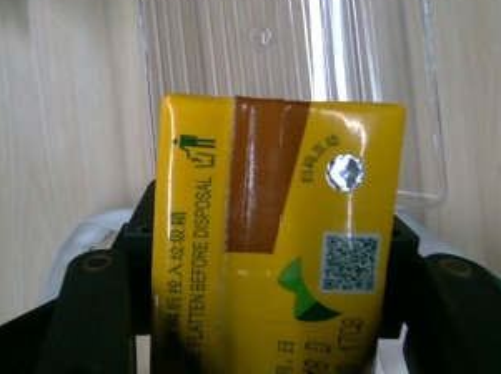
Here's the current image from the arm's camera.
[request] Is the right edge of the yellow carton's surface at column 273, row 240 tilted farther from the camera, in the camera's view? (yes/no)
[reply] yes
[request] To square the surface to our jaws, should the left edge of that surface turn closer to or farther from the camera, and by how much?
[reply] turn it 1 degree closer to the camera
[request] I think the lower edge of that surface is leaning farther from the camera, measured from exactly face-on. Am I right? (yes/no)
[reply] yes
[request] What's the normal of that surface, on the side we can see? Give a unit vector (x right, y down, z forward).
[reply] (0.08, 0.14, -0.99)
